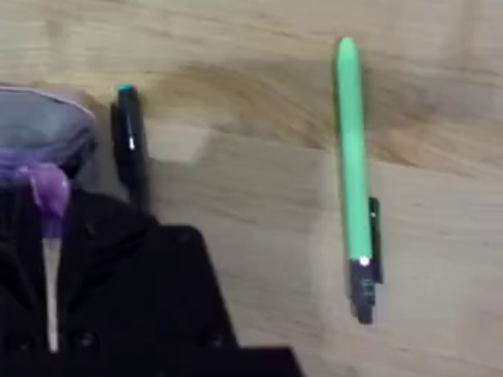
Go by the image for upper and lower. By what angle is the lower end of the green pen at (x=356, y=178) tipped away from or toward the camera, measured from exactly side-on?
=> 5 deg away from the camera
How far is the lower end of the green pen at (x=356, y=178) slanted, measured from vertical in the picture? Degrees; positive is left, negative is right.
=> -5
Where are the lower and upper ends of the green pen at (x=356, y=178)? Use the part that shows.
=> (x=369, y=324) and (x=343, y=38)
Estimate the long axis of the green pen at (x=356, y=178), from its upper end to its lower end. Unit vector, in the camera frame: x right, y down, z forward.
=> [0.07, 0.99, 0.09]
